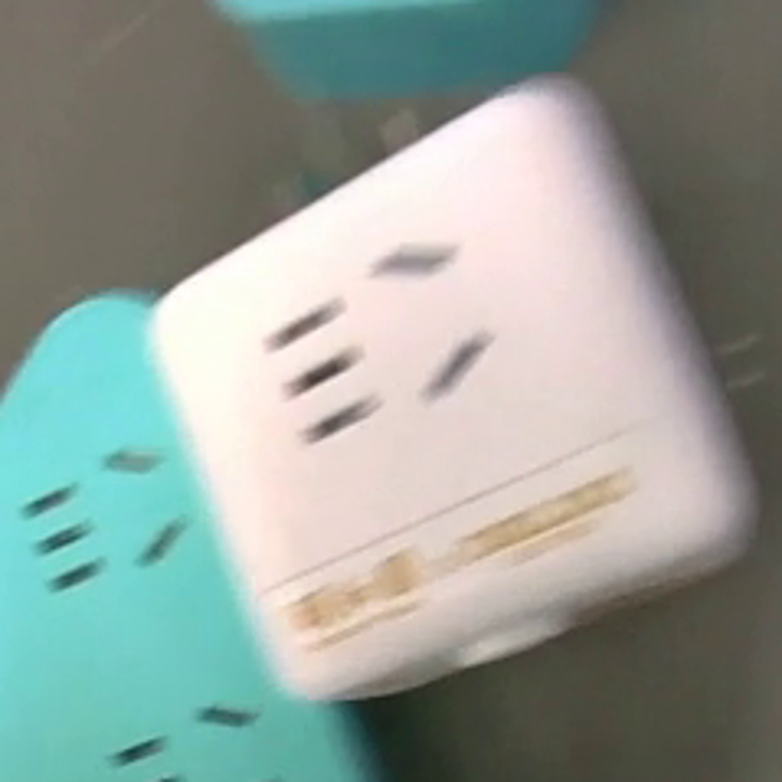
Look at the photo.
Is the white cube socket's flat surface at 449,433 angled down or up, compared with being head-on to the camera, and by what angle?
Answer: Up by 11°
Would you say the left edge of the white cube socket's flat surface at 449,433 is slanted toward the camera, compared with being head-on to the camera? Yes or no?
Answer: No
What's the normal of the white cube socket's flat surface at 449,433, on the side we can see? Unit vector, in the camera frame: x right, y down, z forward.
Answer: (-0.20, -0.22, -0.96)
